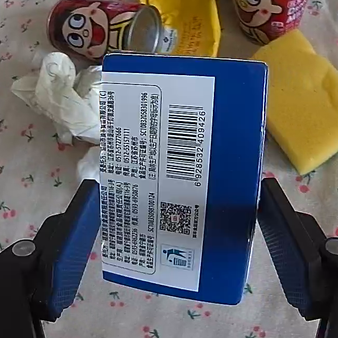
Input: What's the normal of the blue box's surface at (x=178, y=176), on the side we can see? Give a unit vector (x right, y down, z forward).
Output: [-0.27, 0.25, -0.93]
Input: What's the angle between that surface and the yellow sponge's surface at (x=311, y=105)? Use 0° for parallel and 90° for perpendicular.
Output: 26 deg
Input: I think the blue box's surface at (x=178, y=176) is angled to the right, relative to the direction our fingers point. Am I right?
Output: No
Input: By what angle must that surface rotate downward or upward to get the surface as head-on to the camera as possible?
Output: Turn it 16 deg upward
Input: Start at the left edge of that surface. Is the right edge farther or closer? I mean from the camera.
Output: Closer
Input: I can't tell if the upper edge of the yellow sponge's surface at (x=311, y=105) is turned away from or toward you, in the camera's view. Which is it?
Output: Away from me
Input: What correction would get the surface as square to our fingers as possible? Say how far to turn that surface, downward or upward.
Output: Turn it 38 deg downward
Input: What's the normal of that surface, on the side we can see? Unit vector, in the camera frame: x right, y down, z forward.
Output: [-0.27, -0.20, -0.94]
